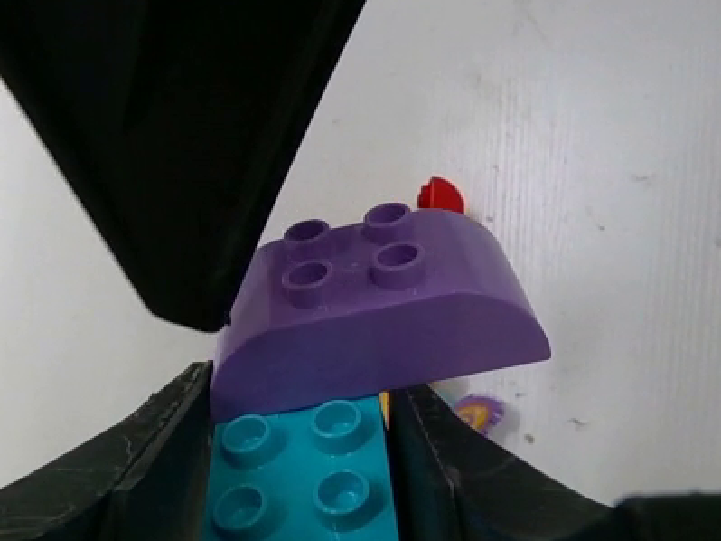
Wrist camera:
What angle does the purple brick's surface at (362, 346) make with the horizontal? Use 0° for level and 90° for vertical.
47°
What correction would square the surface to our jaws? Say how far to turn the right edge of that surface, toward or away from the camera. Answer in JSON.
{"turn": "none", "degrees": 0}
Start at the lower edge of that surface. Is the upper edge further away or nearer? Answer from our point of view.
Nearer
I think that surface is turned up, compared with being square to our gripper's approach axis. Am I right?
Yes
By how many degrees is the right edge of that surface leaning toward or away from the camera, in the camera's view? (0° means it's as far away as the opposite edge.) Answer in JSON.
{"direction": "away", "degrees": 3}
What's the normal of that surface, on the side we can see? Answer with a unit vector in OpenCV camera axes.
x=0.04, y=0.45, z=-0.89
